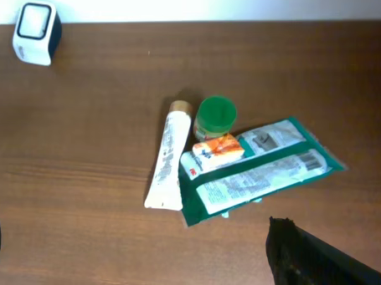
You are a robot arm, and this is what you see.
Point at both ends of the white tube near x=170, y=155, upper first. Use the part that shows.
x=181, y=100 and x=159, y=210
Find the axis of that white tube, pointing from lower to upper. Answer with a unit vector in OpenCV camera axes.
(0.16, -0.92, 0.35)
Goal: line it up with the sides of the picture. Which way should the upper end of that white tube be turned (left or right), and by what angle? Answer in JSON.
{"turn": "left", "degrees": 11}
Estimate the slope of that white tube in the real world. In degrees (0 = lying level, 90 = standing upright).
4 degrees
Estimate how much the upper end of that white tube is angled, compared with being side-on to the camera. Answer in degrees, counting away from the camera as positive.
18
